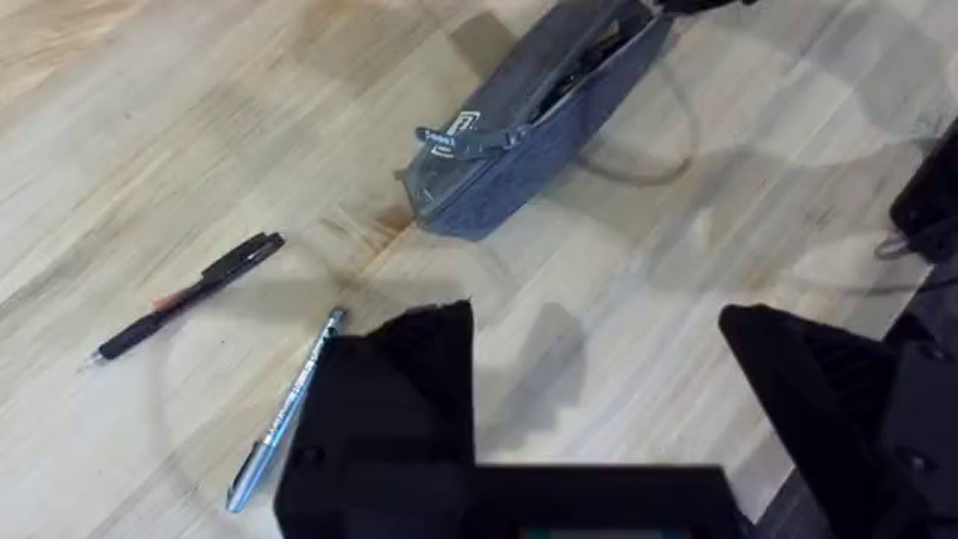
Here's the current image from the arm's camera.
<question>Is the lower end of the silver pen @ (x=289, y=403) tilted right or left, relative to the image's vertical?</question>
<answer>Left.</answer>
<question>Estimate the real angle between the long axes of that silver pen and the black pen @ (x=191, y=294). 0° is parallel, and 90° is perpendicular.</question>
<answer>25 deg.</answer>
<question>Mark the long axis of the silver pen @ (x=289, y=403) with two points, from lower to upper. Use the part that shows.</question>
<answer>(x=231, y=511) and (x=341, y=307)</answer>
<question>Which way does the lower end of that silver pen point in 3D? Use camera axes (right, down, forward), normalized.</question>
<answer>(-0.42, 0.87, -0.25)</answer>
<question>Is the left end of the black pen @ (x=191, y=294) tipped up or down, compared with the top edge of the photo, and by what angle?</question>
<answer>35 deg down.</answer>
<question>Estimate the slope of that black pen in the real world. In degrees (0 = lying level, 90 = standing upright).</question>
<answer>0 deg.</answer>
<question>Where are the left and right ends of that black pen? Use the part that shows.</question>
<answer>(x=90, y=364) and (x=278, y=234)</answer>
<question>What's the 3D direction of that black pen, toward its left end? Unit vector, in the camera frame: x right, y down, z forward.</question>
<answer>(-0.76, 0.60, -0.26)</answer>
